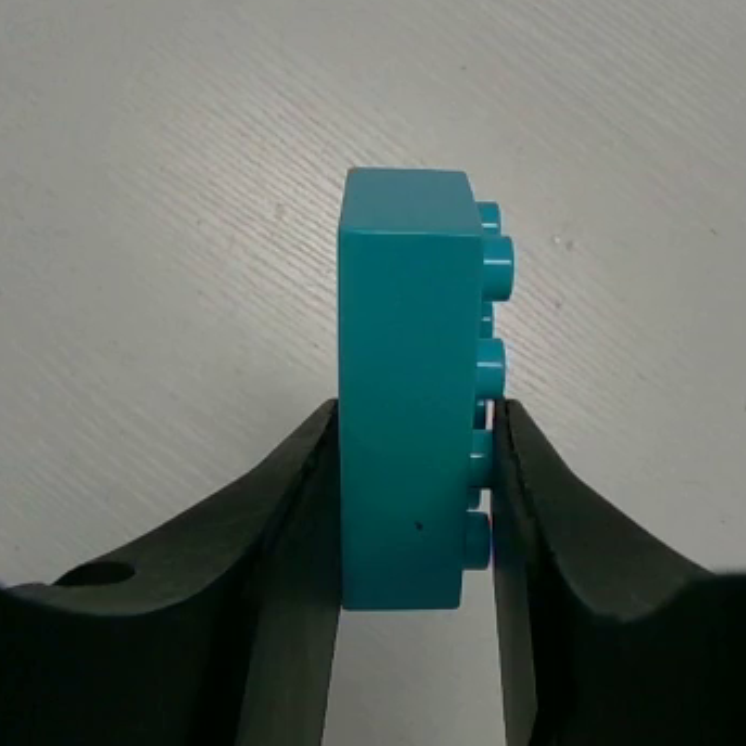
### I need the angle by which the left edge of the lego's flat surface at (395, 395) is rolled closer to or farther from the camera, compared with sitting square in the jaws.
Closer to the camera by 5 degrees

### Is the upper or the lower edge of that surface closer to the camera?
The upper edge

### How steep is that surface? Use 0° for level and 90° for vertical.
30 degrees

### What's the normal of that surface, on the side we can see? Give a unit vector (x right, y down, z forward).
x=-0.01, y=0.43, z=-0.90

